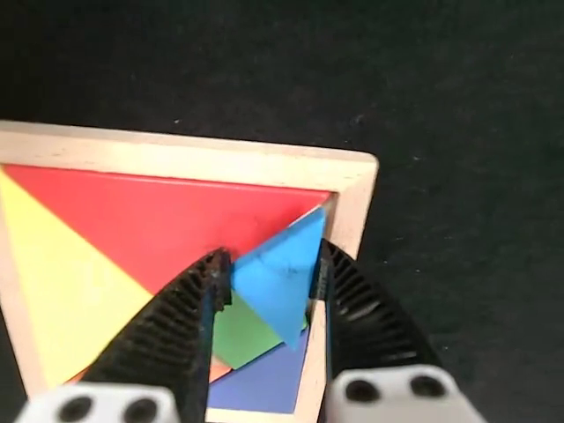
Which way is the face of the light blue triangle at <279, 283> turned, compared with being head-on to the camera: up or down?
down
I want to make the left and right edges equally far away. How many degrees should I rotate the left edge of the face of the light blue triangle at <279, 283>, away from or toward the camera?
turn it 3° away from the camera
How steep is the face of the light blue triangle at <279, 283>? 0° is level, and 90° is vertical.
7°
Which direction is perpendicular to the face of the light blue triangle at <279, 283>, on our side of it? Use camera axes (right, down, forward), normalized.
x=0.05, y=0.38, z=-0.92
